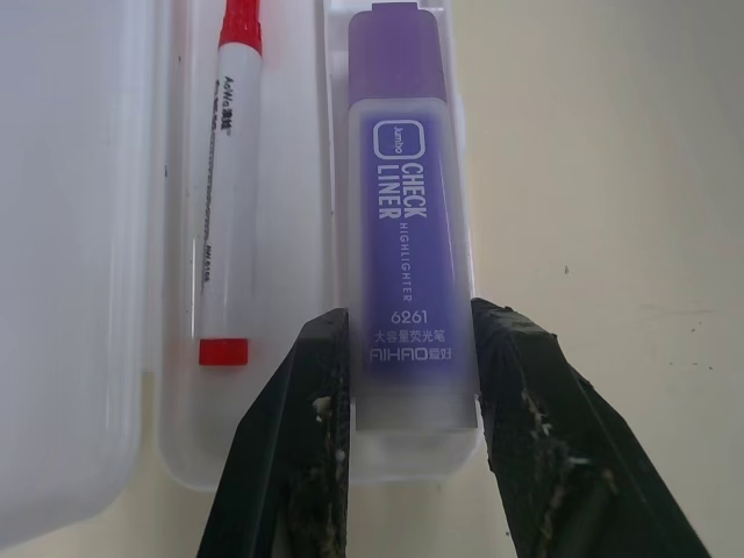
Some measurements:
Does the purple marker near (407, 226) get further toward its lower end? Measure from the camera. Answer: no
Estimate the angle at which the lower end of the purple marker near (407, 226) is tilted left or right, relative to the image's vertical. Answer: 2° right
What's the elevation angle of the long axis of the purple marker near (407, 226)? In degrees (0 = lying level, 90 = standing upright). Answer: 12°
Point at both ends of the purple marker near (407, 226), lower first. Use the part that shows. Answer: (415, 430) and (397, 2)
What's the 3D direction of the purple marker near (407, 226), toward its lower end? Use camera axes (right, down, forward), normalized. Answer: (0.01, 0.94, -0.35)
